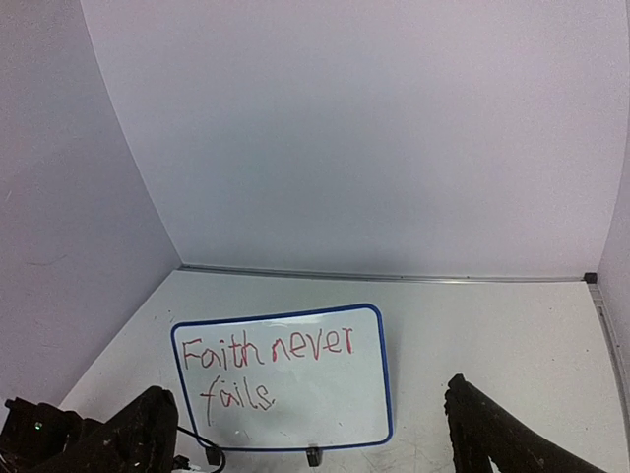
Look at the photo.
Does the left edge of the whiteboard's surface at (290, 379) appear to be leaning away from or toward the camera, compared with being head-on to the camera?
away

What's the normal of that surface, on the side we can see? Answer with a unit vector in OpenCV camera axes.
(-0.12, 0.00, -0.99)

